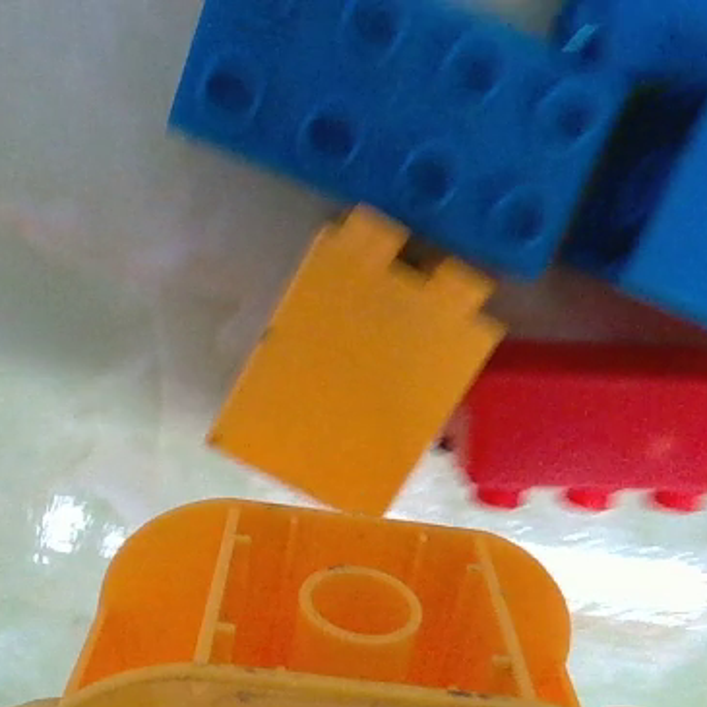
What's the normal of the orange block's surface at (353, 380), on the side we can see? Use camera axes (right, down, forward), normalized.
[0.06, 0.19, -0.98]
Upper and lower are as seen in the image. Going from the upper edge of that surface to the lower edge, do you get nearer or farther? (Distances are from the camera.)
Farther.
